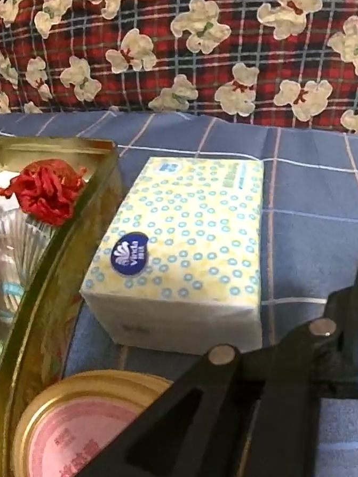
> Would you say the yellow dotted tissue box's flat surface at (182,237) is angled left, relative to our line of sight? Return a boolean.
true
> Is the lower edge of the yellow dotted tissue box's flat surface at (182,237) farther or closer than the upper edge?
closer
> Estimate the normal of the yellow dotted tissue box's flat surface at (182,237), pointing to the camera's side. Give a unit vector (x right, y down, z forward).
[-0.16, -0.73, -0.67]
